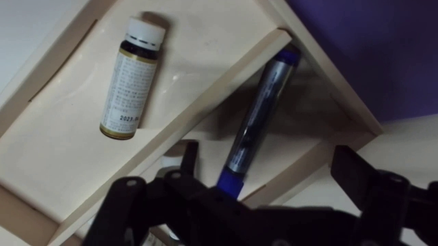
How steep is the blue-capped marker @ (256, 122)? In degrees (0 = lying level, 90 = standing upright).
0 deg
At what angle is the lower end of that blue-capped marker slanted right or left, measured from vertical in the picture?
24 deg left
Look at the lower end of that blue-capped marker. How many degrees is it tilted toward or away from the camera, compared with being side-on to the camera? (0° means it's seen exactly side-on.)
18 deg away
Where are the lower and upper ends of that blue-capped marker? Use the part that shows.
(225, 193) and (288, 48)
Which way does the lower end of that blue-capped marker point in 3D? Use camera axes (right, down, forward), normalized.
x=-0.34, y=0.88, z=0.33
